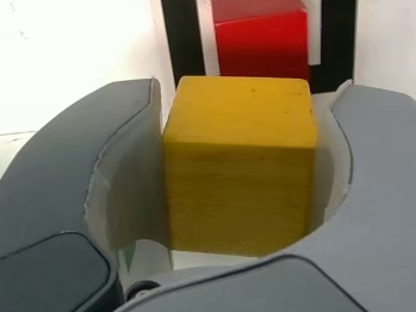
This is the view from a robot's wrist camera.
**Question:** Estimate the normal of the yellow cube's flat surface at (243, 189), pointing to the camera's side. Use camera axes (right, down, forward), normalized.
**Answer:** [-0.10, 0.44, -0.89]

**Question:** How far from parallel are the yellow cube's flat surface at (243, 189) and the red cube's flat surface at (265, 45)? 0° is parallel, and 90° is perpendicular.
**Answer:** 12 degrees

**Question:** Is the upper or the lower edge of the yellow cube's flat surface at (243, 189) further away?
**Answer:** Lower

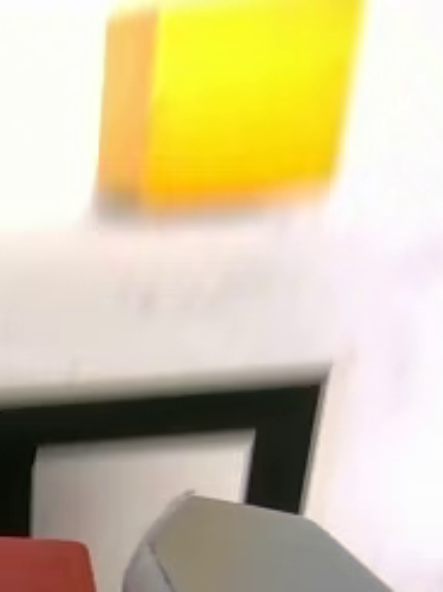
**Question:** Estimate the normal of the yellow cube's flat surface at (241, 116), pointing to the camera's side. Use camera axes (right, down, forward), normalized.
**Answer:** [0.34, 0.22, -0.91]

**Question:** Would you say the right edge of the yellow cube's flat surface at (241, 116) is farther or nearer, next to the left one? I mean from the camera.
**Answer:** Farther

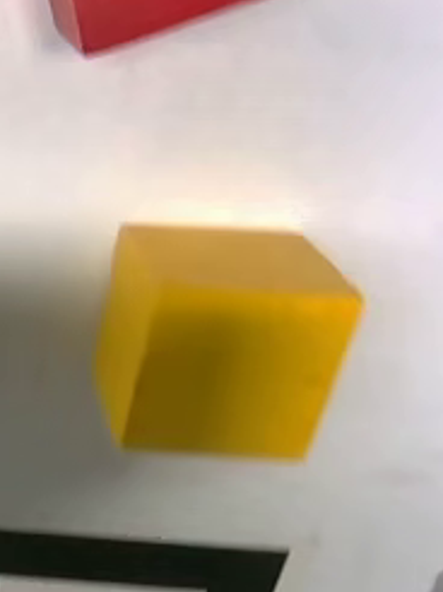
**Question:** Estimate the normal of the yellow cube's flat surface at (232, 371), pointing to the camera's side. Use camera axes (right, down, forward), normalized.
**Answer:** [0.25, 0.39, -0.89]

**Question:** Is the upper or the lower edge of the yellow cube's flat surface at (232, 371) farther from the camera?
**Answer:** Lower

